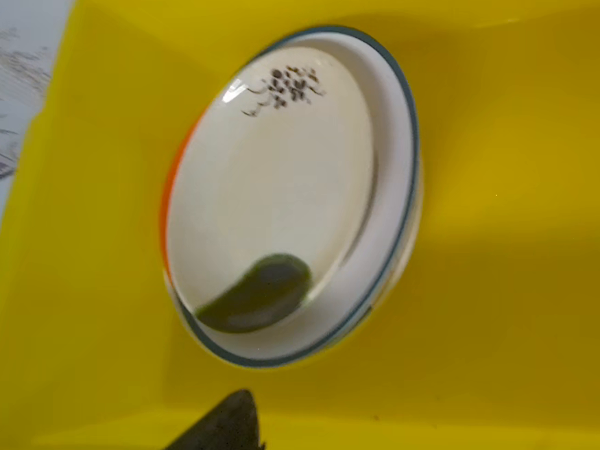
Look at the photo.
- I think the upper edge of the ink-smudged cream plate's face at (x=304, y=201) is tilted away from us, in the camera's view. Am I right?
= yep
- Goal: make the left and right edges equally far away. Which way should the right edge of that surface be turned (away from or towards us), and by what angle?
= turn it 43° away from us
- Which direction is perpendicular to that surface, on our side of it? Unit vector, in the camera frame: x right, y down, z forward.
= (-0.68, -0.18, -0.71)
